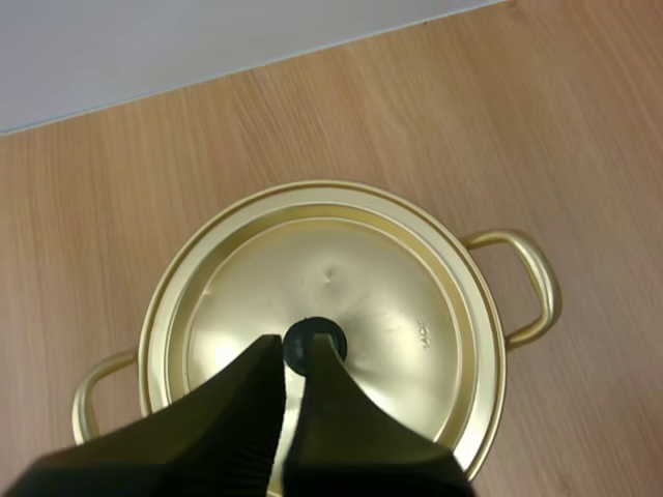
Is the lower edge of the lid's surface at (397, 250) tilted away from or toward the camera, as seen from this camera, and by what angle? 12 deg toward the camera
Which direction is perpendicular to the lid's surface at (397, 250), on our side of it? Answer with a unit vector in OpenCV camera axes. x=-0.12, y=-0.22, z=-0.97
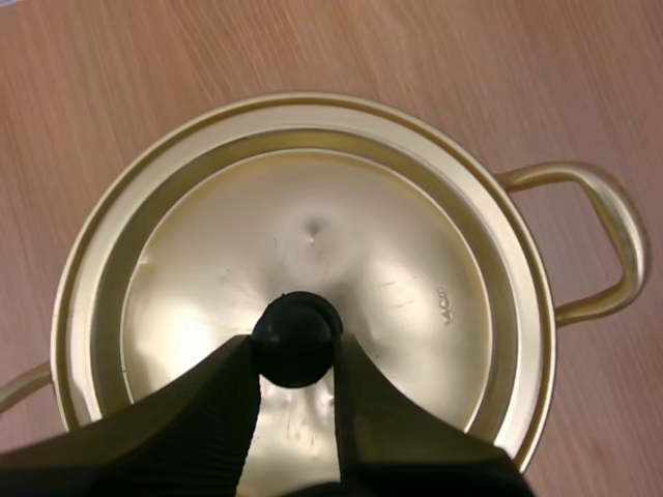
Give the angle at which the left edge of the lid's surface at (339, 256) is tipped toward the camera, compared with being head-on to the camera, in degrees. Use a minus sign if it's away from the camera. -3
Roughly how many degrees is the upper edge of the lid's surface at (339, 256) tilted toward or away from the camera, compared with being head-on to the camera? 3 deg away from the camera
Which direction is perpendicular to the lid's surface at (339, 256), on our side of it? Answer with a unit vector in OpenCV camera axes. x=-0.08, y=-0.07, z=-0.99
